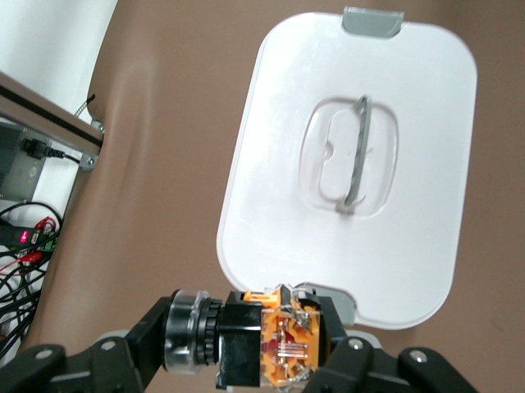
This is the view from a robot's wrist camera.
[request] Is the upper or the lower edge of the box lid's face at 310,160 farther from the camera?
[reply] upper
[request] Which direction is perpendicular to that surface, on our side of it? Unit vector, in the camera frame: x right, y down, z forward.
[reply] (-0.09, -0.16, -0.98)
